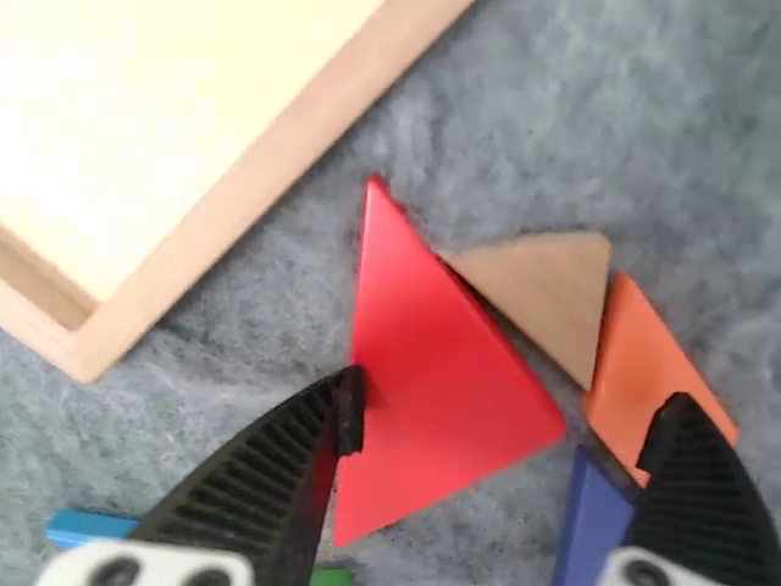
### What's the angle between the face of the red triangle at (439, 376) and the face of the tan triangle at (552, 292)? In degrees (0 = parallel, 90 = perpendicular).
3°.

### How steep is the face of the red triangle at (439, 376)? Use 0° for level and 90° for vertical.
8°.

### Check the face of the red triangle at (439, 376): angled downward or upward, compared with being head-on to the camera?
Down.

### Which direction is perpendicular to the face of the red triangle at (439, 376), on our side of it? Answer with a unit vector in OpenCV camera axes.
[-0.12, 0.35, -0.93]

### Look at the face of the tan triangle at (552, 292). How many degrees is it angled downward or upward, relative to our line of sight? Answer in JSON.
{"direction": "down", "degrees": 23}

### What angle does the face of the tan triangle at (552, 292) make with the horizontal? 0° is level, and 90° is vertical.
5°.

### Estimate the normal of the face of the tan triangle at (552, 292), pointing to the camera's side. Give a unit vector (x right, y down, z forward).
[-0.09, 0.38, -0.92]

